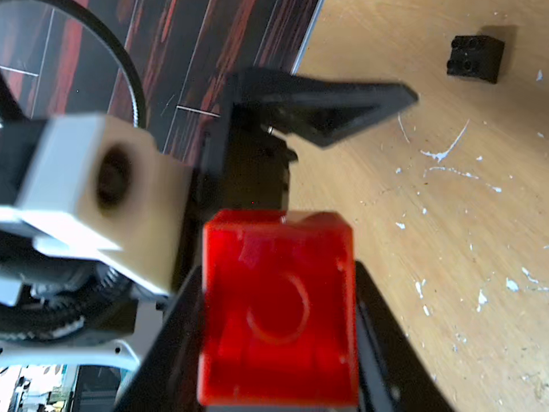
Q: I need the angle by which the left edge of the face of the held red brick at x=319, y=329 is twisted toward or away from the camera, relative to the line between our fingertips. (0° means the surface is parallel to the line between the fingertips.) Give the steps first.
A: Normal (right, down, forward): (-0.07, 0.09, -0.99)
Line between the fingertips: (1.00, 0.01, 0.02)
Result: 5° away from the camera.
